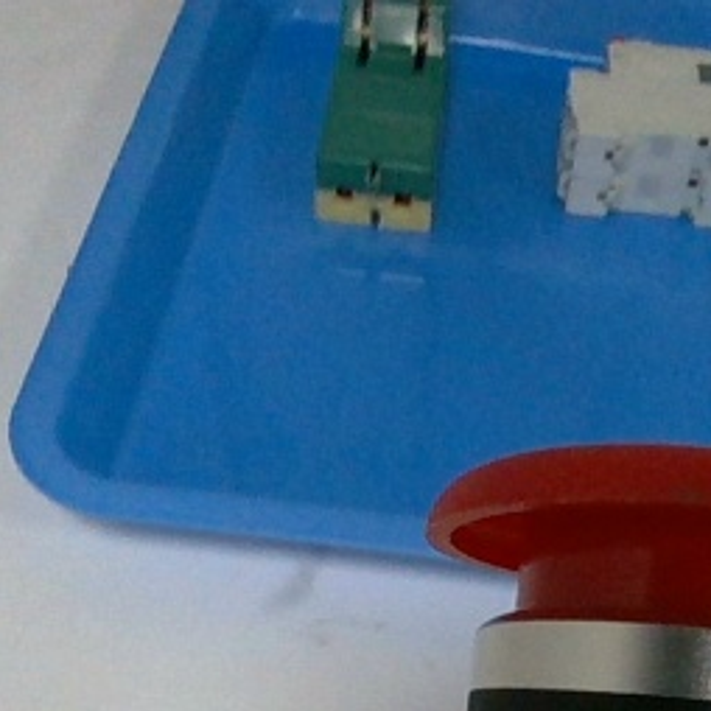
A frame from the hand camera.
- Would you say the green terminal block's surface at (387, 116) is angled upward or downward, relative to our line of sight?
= Up
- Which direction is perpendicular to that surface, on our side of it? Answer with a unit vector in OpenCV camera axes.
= (-0.02, -0.68, -0.73)
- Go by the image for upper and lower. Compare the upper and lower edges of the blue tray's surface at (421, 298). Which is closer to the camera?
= Lower
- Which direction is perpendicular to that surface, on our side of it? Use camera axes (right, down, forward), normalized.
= (0.02, -0.71, -0.70)
